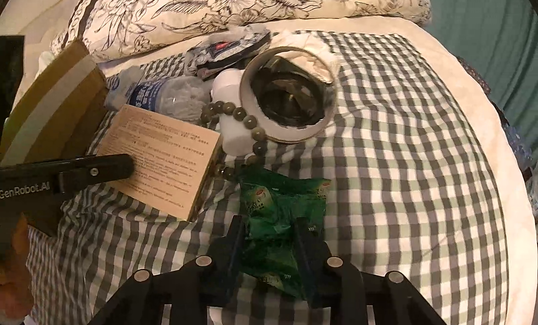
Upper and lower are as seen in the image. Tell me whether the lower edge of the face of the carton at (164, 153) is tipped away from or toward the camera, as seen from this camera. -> Toward
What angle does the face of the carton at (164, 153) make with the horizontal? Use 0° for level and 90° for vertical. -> 24°
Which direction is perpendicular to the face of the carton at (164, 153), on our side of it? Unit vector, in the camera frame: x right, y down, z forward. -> [0.15, -0.27, -0.95]
